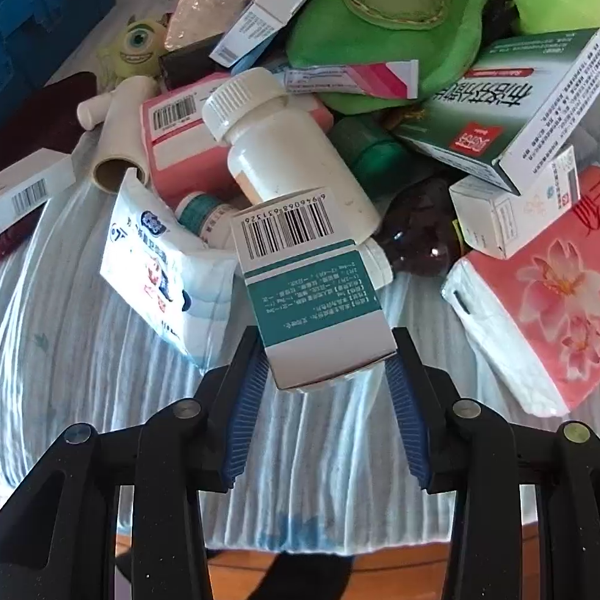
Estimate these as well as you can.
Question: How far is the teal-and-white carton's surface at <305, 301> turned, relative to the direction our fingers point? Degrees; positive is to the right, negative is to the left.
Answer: -3

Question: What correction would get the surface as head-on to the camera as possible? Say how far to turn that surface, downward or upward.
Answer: Turn it 13° down

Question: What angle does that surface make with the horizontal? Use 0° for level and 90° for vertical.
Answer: 7°

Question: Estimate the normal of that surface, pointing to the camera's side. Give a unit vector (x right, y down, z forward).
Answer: x=-0.11, y=-0.22, z=-0.97

